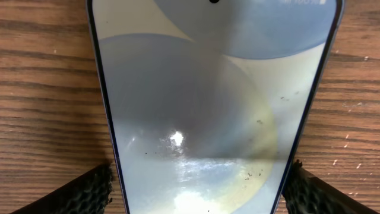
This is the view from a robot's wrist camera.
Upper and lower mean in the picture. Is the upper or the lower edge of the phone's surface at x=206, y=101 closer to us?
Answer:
Upper.
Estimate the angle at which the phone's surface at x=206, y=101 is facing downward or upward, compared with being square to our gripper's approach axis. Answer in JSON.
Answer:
{"direction": "none", "degrees": 0}
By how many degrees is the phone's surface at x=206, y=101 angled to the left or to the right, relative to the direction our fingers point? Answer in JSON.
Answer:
{"direction": "none", "degrees": 0}
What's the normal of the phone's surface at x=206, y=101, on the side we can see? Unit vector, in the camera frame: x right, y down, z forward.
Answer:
[-0.01, 0.44, -0.90]
